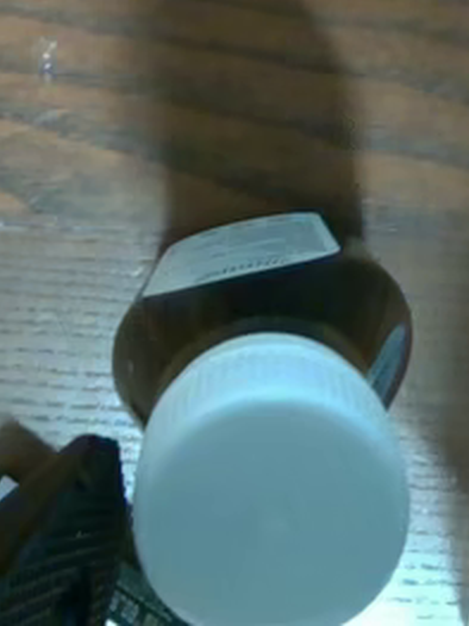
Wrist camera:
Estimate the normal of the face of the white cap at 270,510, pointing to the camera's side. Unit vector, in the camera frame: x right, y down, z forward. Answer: (-0.07, 0.20, -0.98)
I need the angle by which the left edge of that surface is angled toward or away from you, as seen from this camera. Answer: away by 1°
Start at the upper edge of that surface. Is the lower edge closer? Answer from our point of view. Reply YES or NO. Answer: NO
